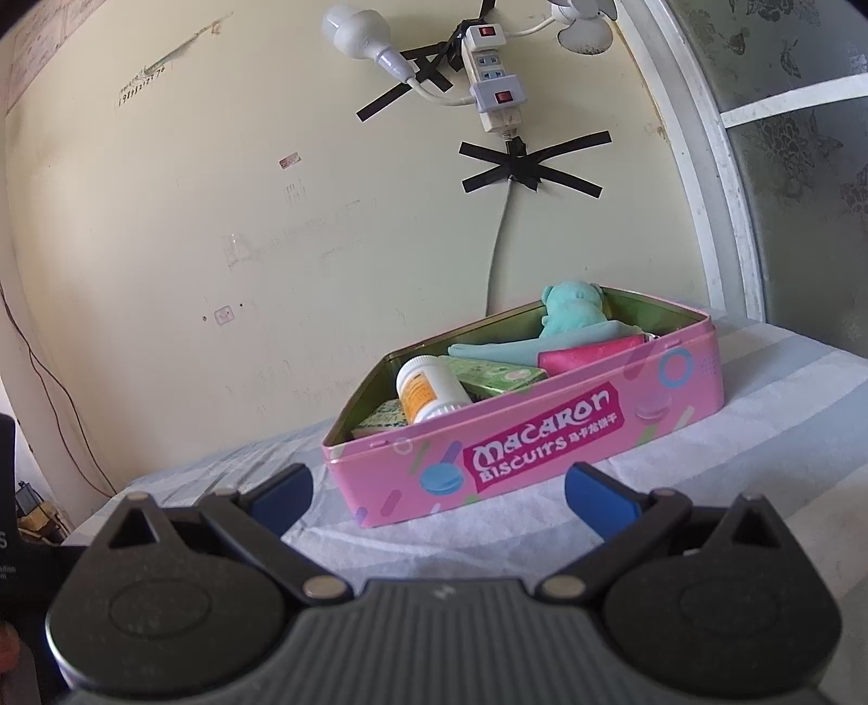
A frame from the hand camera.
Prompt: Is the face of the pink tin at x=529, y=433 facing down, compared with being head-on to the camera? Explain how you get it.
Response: Normal (right, down, forward): [-0.05, 0.24, -0.97]
Result: yes

